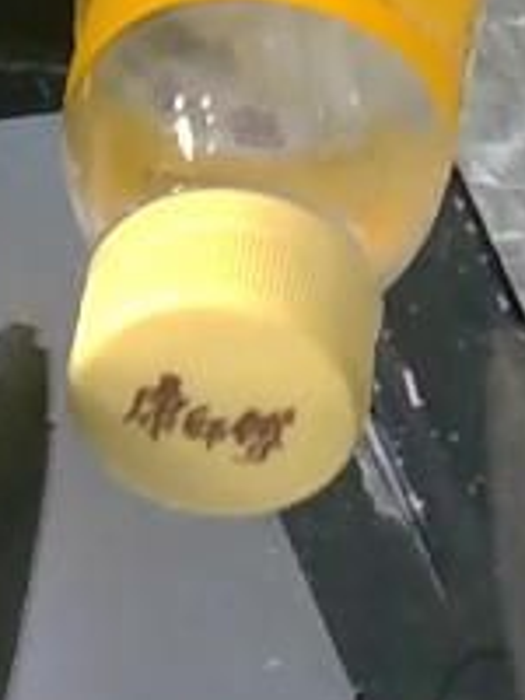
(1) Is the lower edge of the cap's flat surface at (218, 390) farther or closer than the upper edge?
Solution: Farther
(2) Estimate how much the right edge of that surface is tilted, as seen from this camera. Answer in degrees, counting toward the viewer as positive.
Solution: 9
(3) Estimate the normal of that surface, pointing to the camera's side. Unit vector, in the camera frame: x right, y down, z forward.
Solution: [-0.10, 0.56, -0.82]
